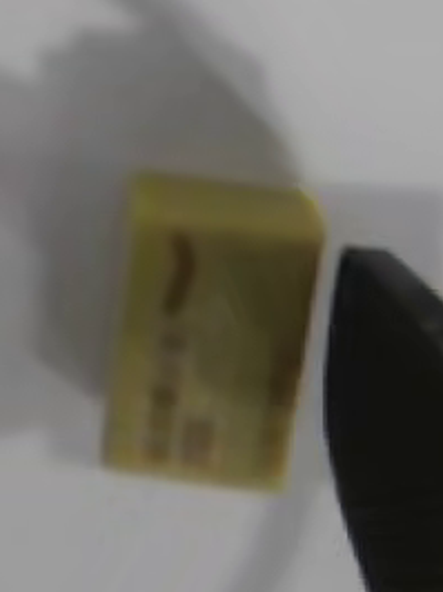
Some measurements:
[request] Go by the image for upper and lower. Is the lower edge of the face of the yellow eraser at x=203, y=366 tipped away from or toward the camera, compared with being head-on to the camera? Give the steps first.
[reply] Normal (right, down, forward): [0.02, 0.47, -0.88]
Result: away
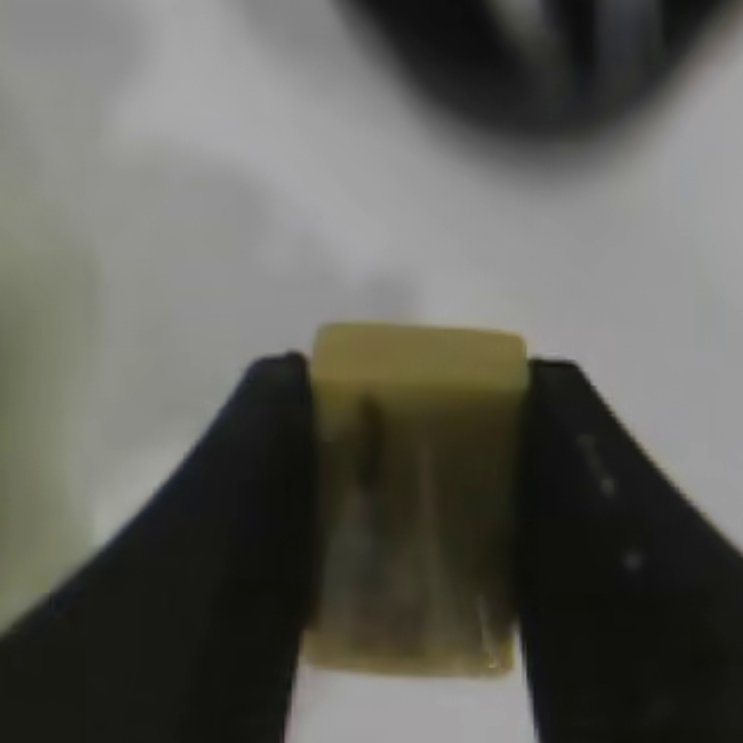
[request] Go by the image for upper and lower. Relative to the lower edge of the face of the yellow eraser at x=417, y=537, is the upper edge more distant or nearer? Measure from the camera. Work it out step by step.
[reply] Normal (right, down, forward): [0.02, 0.41, -0.91]
Result: nearer
